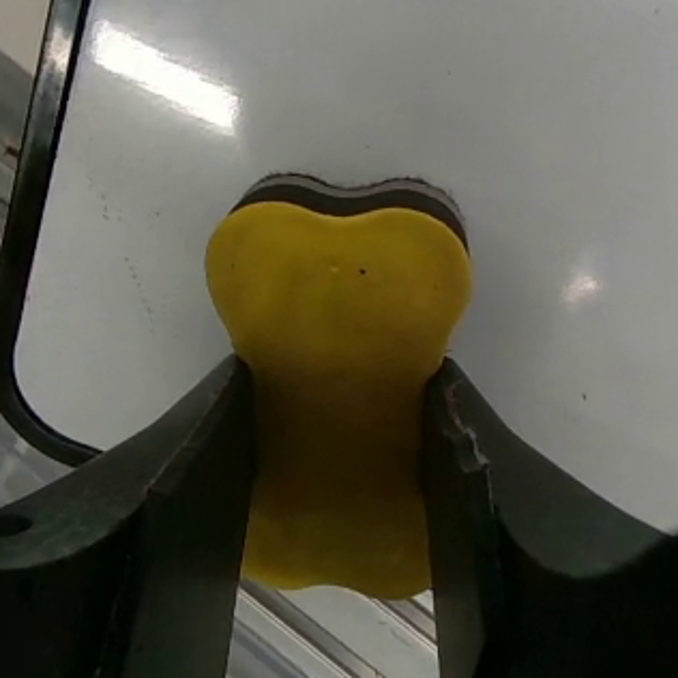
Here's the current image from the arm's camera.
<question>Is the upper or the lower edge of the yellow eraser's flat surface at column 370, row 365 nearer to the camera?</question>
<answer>the upper edge</answer>
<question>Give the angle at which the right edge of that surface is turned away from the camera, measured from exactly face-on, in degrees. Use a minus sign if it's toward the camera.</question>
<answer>-5</answer>
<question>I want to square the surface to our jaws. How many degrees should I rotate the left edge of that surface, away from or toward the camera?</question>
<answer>turn it toward the camera by 3 degrees</answer>
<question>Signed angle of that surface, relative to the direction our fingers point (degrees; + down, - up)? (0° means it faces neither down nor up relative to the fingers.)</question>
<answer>-26</answer>
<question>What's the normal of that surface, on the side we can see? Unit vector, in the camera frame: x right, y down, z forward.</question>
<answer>[-0.10, 0.47, -0.88]</answer>
